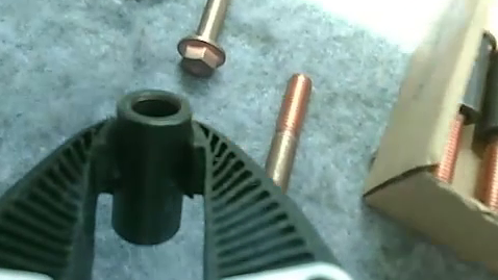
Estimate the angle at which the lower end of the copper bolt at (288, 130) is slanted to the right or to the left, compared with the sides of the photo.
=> To the left by 15°
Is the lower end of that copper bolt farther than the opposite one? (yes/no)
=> No
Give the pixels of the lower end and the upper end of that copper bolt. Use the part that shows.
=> (272, 187) and (303, 74)
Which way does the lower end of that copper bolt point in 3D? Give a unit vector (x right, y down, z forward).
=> [-0.29, 0.88, -0.39]
